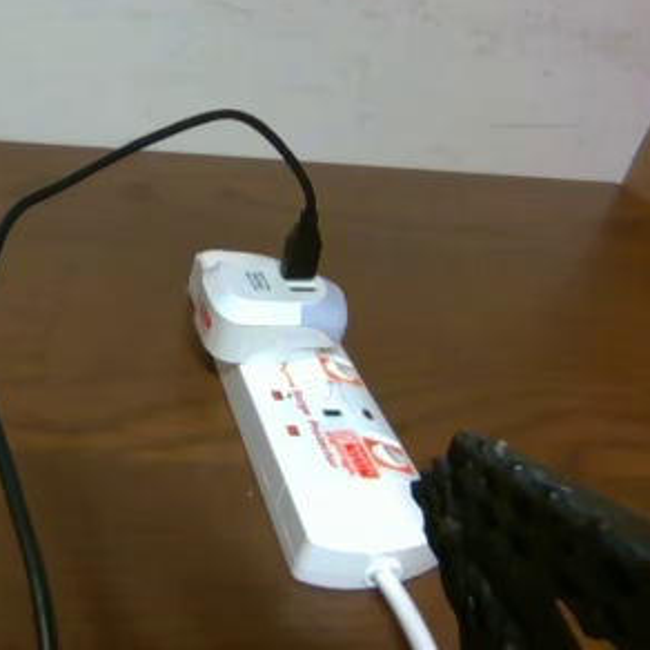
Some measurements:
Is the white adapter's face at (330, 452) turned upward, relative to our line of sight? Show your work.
Normal (right, down, forward): x=0.26, y=-0.79, z=-0.55
Result: Yes
